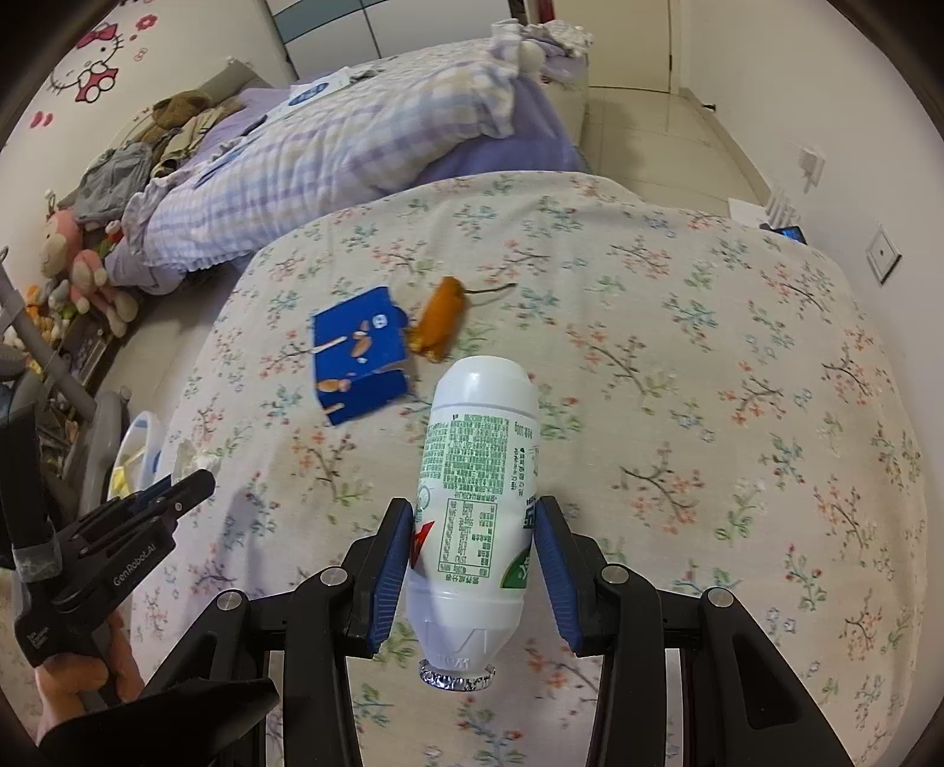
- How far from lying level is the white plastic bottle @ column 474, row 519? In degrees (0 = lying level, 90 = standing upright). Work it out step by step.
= Ends: upper column 488, row 355; lower column 459, row 681
Axis, lower to upper (right, down, forward): (0.09, -0.90, 0.43)
Up: (-0.17, -0.51, -0.85)
Result: 4°
